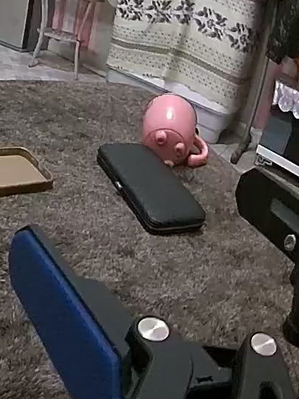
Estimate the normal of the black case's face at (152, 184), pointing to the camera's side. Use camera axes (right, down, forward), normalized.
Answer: (0.31, -0.82, -0.48)
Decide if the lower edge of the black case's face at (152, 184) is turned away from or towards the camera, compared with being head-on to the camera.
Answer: towards the camera
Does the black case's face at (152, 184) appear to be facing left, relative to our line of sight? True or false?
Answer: false
